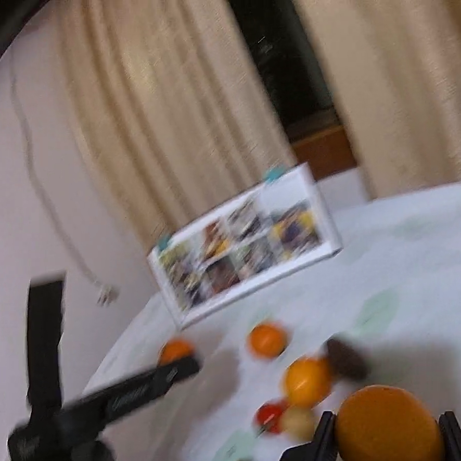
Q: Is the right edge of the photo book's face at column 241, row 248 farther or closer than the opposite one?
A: Closer.
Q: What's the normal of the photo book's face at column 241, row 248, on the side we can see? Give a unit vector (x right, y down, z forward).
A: [-0.36, 0.02, -0.93]
